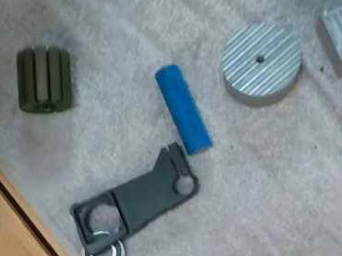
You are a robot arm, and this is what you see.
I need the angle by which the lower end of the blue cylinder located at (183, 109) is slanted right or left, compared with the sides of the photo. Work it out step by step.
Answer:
Ends: lower (201, 151); upper (165, 67)
Result: right by 24 degrees
